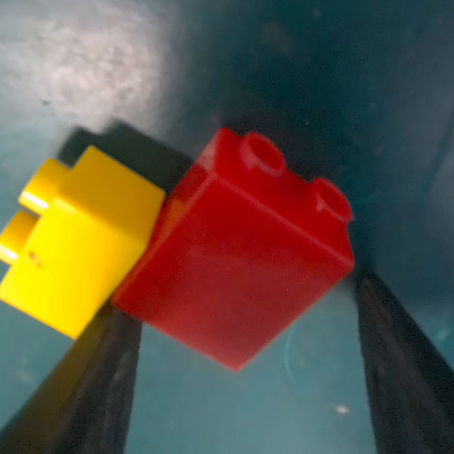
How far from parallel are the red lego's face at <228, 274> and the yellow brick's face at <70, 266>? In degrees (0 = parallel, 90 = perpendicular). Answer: 5°
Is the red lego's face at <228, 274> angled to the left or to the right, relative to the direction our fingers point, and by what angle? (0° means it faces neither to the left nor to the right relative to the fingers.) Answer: 3° left
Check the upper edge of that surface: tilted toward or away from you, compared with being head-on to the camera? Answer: toward
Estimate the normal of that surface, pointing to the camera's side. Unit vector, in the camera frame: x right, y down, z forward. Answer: (-0.07, 0.68, -0.73)
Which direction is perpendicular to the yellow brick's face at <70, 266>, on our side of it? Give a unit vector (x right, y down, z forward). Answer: (-0.02, 0.63, -0.78)
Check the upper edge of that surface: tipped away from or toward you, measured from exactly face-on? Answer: toward
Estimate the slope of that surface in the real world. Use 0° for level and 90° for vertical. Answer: 4°
